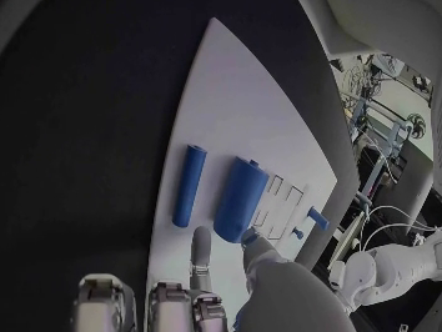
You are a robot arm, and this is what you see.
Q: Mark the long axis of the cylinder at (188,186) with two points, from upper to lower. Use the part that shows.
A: (197,146) and (180,226)
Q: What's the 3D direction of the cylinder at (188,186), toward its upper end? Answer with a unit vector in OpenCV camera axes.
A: [0.33, -0.93, -0.13]
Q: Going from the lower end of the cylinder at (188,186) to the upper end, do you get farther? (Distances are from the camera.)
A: nope
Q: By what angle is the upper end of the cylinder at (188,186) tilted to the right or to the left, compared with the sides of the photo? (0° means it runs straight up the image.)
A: right by 12°
